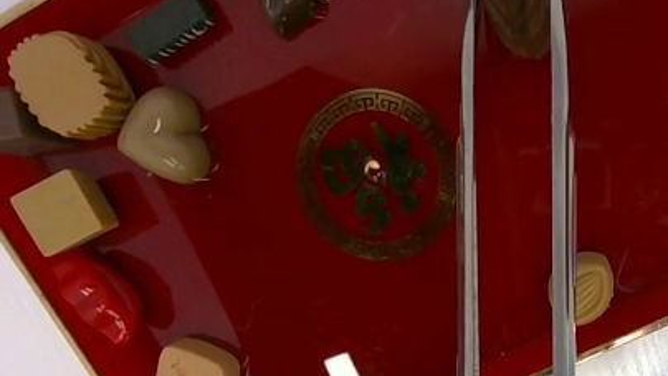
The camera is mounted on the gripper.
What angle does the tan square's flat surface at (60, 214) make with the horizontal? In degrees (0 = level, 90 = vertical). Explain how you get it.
Normal (right, down, forward): x=-0.27, y=0.01, z=-0.96
Up: x=-0.32, y=0.04, z=-0.95
Result: 3 degrees
